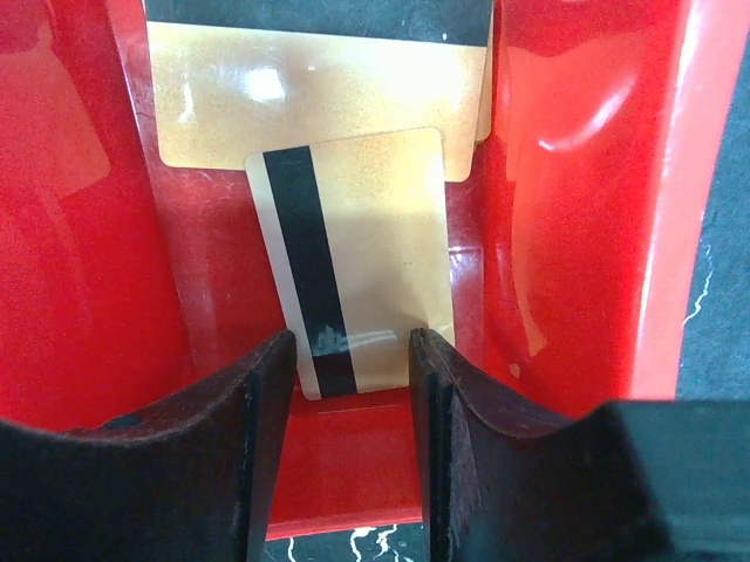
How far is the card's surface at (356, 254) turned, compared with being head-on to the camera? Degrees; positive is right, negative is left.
1
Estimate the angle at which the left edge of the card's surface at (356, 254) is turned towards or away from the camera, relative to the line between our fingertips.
1 deg towards the camera
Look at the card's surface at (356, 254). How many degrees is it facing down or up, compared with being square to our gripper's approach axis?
28 deg up
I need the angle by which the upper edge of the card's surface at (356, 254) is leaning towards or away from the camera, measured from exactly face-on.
18 deg towards the camera
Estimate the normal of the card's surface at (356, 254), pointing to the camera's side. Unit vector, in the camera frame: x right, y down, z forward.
[0.05, 0.36, -0.93]
